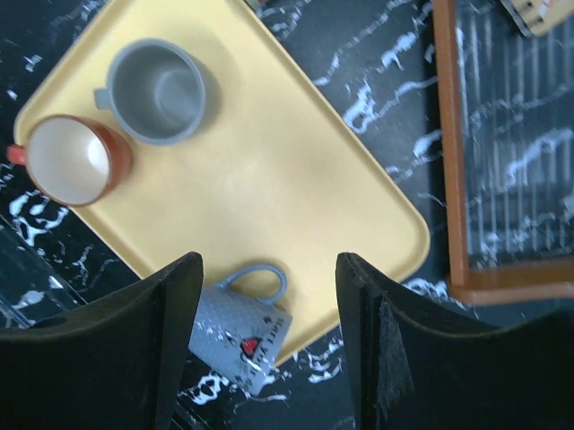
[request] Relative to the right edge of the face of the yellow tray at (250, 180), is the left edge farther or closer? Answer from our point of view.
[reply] Farther
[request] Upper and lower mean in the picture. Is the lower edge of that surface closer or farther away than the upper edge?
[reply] Farther away
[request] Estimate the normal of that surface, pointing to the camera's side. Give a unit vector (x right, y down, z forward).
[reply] [-0.10, 0.27, -0.96]
